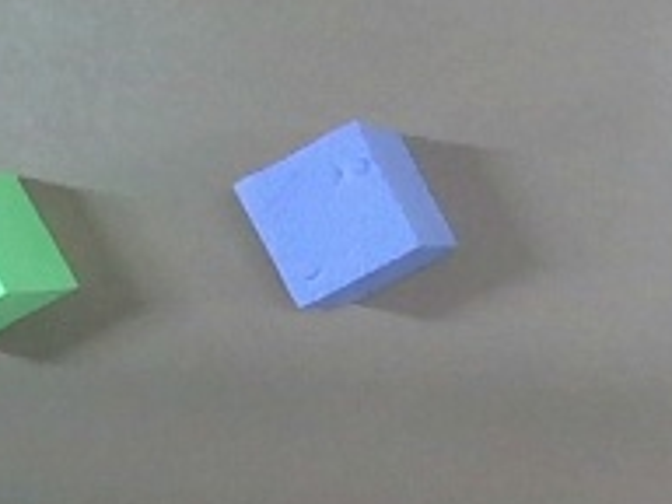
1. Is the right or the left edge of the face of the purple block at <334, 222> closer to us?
Right.
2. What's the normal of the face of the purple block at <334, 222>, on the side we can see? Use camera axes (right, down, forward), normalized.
x=-0.35, y=0.03, z=-0.94
